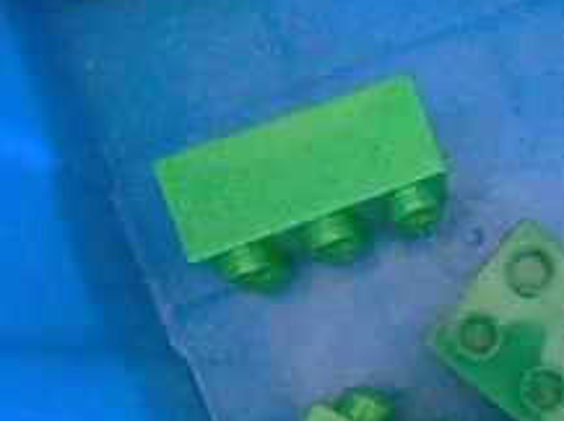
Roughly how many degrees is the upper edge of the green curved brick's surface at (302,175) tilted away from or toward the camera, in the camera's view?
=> 11 deg away from the camera
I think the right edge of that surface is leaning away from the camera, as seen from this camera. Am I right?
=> no
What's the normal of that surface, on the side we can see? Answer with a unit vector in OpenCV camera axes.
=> [-0.19, -0.15, -0.97]
